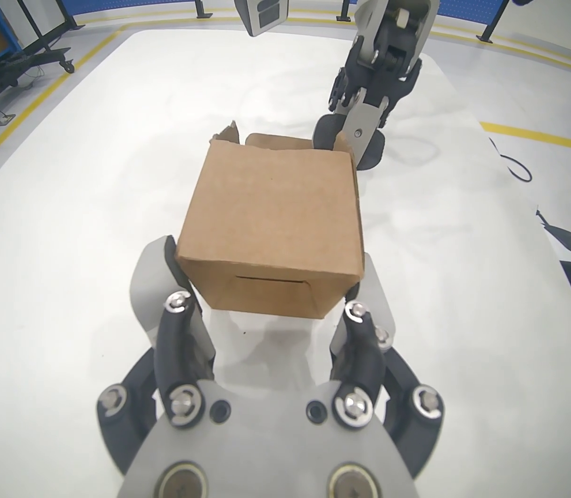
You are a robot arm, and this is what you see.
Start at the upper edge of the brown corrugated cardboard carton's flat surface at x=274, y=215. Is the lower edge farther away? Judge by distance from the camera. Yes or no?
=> no
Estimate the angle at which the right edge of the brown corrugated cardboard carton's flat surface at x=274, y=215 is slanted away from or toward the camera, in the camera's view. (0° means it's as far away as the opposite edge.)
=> 2 deg away from the camera
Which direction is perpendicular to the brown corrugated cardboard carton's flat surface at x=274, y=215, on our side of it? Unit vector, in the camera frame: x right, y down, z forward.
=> x=0.07, y=-0.48, z=-0.87
